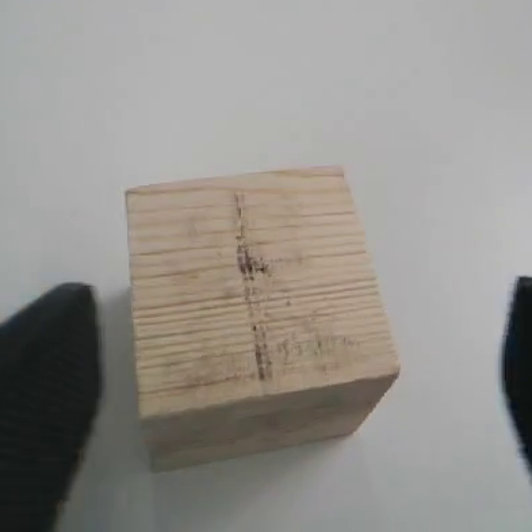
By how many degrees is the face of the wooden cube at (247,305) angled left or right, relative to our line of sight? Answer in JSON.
{"direction": "right", "degrees": 3}

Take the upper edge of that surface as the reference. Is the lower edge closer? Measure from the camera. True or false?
True.

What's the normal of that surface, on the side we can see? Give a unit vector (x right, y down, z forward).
x=0.08, y=-0.44, z=-0.89

